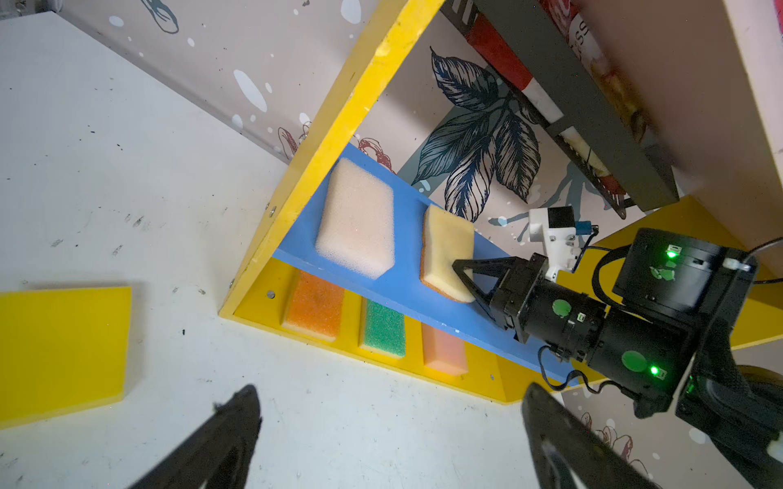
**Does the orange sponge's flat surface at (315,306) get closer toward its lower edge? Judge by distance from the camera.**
Yes

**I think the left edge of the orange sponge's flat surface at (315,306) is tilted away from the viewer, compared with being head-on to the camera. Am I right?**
No

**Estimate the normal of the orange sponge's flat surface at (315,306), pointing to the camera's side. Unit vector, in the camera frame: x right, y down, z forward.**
x=0.60, y=-0.48, z=-0.64

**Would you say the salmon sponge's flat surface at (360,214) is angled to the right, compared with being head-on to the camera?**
Yes

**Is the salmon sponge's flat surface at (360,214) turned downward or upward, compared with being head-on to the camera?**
Up

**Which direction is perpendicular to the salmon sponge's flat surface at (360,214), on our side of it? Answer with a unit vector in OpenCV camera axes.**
x=0.61, y=-0.50, z=-0.61

